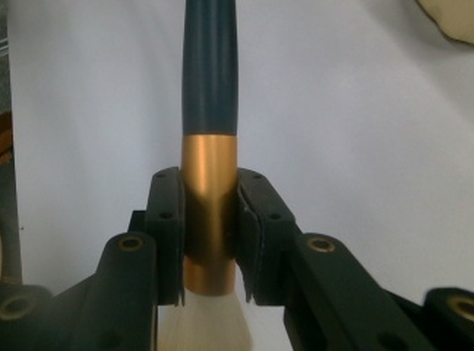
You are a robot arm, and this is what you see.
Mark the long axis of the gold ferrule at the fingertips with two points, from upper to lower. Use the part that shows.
(209, 134) and (209, 294)
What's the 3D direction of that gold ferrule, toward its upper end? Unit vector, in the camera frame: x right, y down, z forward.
x=0.02, y=-0.98, z=-0.21
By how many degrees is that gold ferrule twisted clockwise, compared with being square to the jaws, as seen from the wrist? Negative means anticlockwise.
-2
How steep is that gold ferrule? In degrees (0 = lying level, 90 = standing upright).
34 degrees.
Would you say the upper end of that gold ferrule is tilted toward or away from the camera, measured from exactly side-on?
Toward the camera.
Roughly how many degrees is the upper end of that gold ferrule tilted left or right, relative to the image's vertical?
0 degrees.
